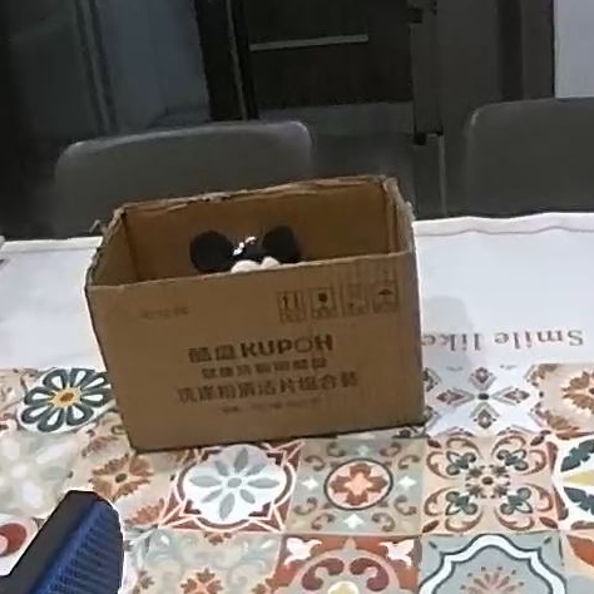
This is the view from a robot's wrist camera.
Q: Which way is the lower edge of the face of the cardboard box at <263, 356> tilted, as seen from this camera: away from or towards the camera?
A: Away.
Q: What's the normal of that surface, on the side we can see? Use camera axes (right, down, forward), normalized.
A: (-0.01, 0.51, -0.86)
